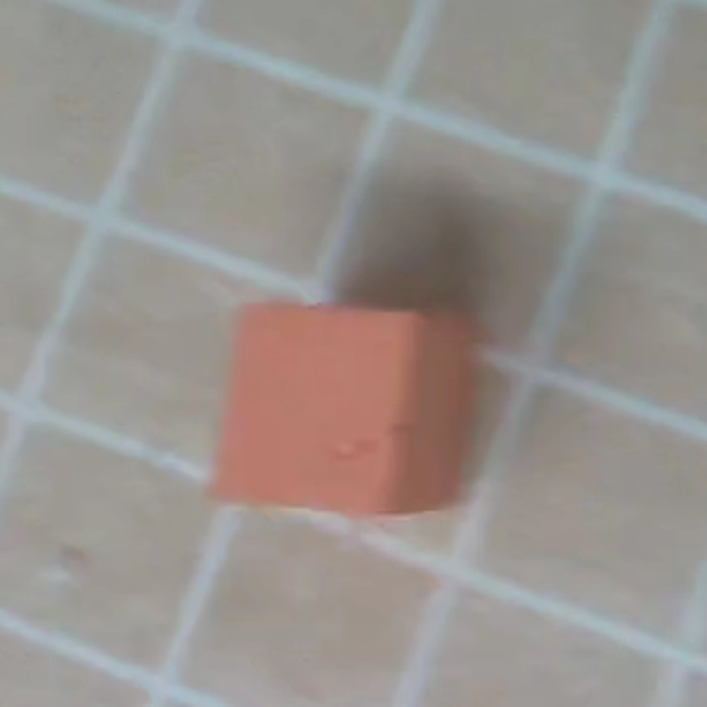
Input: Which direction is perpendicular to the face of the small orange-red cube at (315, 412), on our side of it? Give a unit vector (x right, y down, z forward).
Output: x=-0.40, y=0.03, z=-0.92
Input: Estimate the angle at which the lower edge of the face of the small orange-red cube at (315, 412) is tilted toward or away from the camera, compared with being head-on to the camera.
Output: 3 degrees away from the camera
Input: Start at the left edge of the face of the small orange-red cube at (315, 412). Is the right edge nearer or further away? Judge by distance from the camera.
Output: nearer
